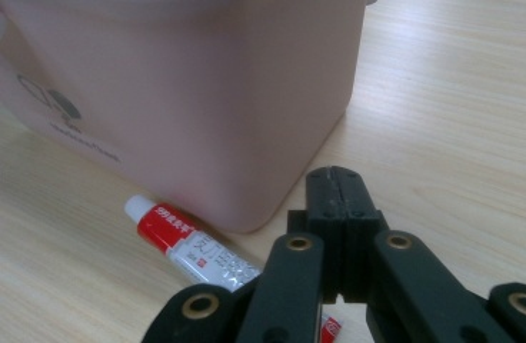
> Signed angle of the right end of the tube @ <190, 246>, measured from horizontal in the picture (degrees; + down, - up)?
37
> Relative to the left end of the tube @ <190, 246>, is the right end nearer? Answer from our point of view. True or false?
True
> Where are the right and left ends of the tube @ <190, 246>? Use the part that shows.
<248, 289> and <129, 200>
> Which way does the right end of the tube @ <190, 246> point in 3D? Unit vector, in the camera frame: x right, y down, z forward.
[0.79, 0.47, -0.39]
